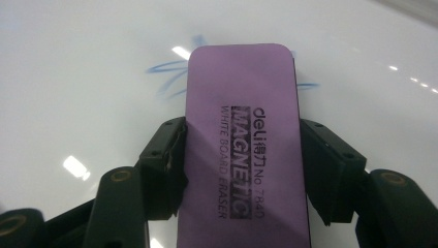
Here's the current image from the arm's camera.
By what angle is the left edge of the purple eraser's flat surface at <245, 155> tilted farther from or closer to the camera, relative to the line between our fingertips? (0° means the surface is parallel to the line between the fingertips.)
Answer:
Farther by 5 deg.
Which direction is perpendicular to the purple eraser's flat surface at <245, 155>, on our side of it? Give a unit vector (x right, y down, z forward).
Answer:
[-0.08, -0.24, -0.97]
